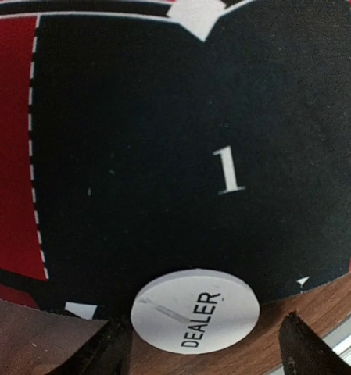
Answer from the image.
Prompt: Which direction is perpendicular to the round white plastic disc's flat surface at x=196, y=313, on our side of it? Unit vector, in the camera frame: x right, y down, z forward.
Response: x=-0.02, y=0.32, z=-0.95

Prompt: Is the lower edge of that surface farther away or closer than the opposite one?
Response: farther away

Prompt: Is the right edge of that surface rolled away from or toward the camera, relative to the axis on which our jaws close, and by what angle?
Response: 5 deg away from the camera

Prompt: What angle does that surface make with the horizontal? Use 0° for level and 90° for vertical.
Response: 1 deg

